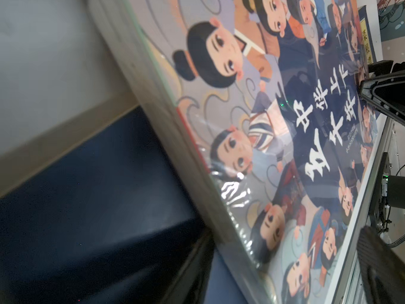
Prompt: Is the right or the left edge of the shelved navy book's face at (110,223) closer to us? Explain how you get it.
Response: Normal (right, down, forward): (0.48, 0.10, -0.87)
Result: left

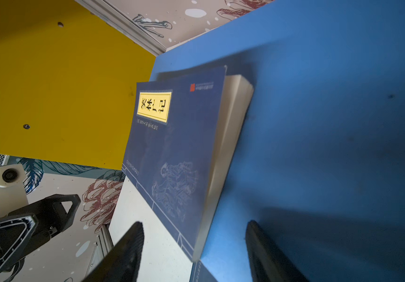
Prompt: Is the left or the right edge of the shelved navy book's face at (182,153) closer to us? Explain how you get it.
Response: Normal (right, down, forward): (-0.73, -0.09, -0.68)
Result: right

